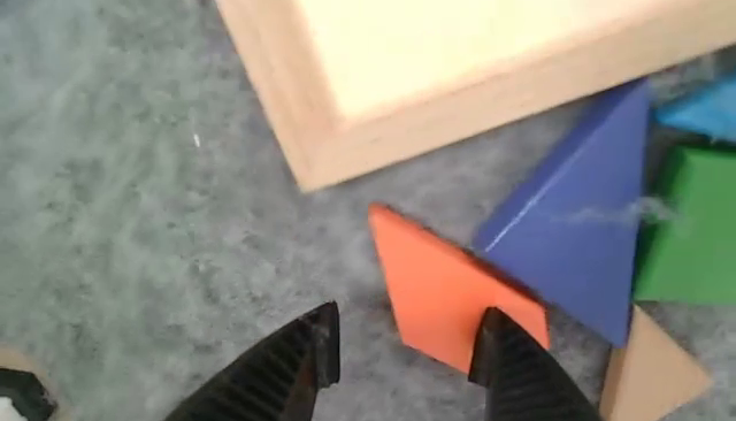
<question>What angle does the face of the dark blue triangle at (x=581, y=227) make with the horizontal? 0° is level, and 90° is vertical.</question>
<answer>1°</answer>
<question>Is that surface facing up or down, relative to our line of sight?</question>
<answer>Down</answer>
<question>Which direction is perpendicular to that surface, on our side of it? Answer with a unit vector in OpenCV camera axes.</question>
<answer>[0.03, 0.39, -0.92]</answer>
